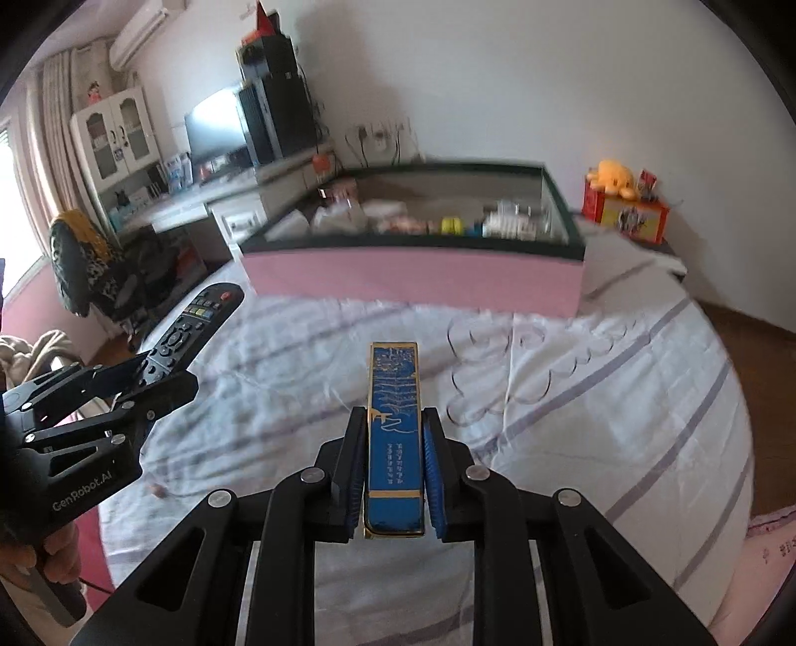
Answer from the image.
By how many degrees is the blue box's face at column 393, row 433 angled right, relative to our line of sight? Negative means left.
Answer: -2
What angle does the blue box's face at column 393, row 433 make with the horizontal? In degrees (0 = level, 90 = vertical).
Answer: 7°
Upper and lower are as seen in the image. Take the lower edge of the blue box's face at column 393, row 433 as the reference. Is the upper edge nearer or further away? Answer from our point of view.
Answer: Further away
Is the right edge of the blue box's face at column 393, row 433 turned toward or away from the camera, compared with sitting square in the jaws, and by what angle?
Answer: Toward by 2°
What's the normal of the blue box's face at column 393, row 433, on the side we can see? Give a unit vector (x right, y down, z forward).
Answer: [-0.02, -0.76, -0.65]
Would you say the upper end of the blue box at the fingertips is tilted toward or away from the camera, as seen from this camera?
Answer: Away
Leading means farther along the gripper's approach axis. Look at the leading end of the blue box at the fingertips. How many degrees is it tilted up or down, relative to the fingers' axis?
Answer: Up by 30°
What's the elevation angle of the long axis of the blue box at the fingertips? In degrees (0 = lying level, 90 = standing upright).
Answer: 0°
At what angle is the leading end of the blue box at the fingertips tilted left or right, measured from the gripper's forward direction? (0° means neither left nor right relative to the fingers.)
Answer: Left by 1°
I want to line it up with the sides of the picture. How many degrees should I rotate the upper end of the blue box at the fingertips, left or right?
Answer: Turn it right by 1°
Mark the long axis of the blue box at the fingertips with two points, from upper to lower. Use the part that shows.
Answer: column 392, row 342 and column 397, row 536
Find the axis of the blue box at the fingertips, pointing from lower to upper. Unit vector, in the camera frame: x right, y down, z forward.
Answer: [-0.03, -0.66, 0.75]
